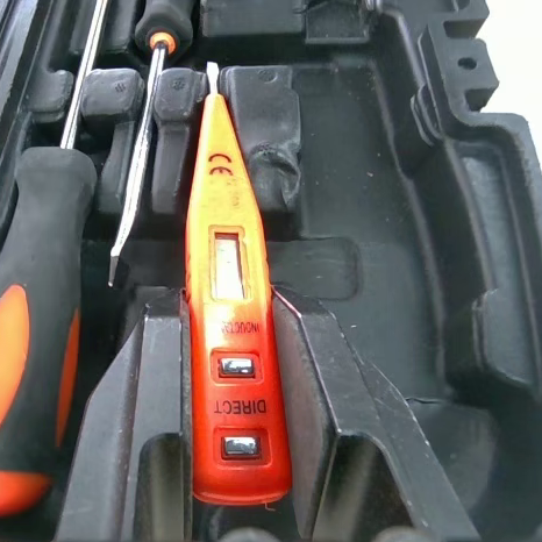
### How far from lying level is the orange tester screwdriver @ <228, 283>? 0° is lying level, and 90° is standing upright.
4 degrees.

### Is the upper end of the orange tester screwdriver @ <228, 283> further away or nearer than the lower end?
Further away.

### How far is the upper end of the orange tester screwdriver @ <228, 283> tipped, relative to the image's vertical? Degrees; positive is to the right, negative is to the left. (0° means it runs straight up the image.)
-4

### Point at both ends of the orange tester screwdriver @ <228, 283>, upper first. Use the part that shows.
<211, 64> and <245, 504>

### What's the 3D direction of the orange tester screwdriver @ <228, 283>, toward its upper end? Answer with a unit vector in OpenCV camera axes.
(-0.11, -0.83, 0.55)

